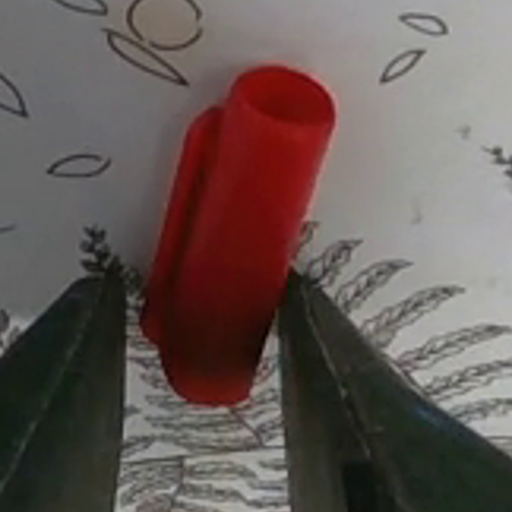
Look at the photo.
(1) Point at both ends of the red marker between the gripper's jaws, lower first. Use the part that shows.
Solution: (189, 401) and (273, 64)
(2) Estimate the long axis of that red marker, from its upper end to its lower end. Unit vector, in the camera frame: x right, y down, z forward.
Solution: (-0.19, 0.72, 0.67)
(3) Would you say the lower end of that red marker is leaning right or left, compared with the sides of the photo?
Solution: left
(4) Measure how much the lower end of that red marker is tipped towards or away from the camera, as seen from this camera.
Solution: 42 deg away
